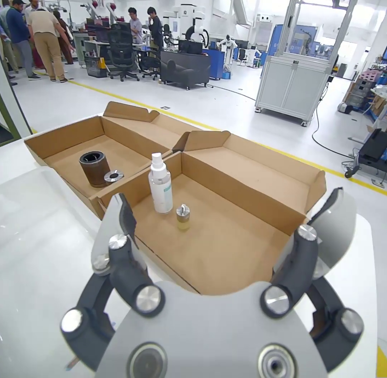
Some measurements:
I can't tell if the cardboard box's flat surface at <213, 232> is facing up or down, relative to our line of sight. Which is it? Up.
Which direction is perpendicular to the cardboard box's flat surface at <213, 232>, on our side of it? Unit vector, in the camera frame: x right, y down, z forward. x=0.00, y=-0.70, z=-0.72
